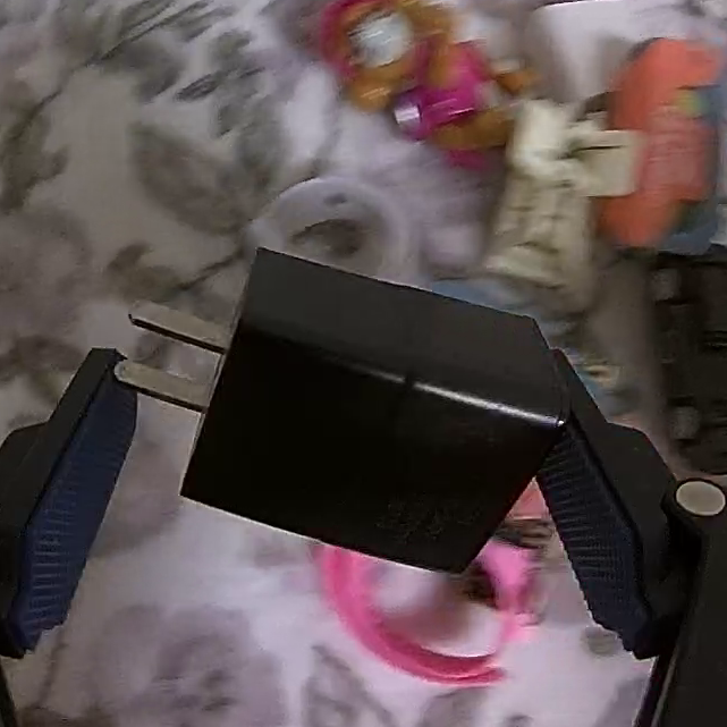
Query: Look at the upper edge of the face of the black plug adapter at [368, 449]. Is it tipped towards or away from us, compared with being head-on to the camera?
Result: towards
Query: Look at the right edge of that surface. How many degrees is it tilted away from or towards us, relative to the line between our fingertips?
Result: 7° towards
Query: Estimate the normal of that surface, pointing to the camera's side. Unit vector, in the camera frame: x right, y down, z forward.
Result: [-0.05, 0.44, -0.90]
